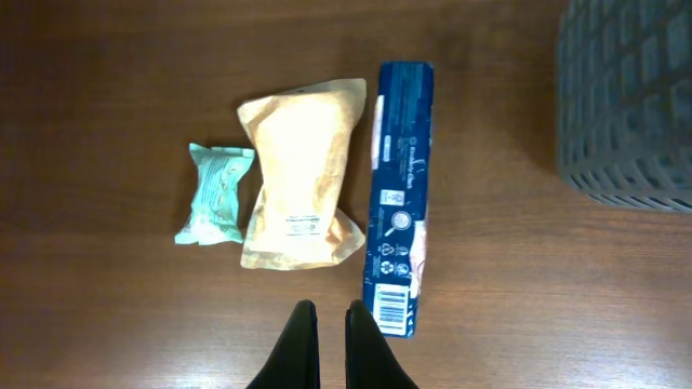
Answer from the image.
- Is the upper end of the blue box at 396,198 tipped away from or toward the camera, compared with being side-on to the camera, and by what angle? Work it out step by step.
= Ends: upper 402,62; lower 390,335
Axis, lower to upper (right, down, forward): [0.05, -1.00, 0.06]
Result: 3 deg away
